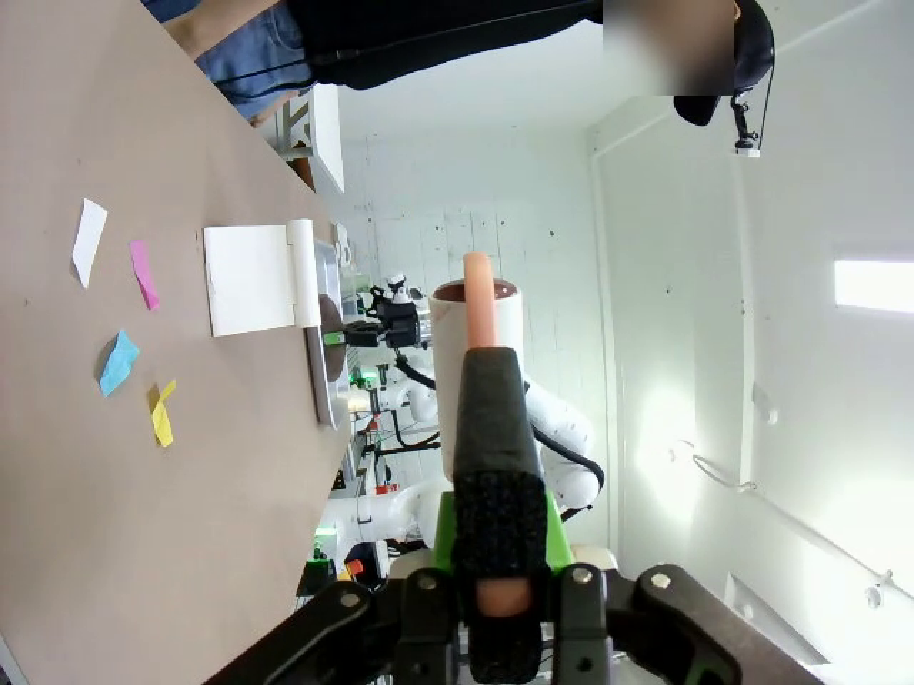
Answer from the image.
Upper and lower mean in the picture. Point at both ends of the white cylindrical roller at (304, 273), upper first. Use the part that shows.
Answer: (300, 219) and (308, 327)
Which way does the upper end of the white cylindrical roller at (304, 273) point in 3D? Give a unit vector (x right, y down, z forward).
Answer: [-0.08, -0.99, -0.10]
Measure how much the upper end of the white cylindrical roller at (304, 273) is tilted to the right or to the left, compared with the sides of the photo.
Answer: left by 5 degrees
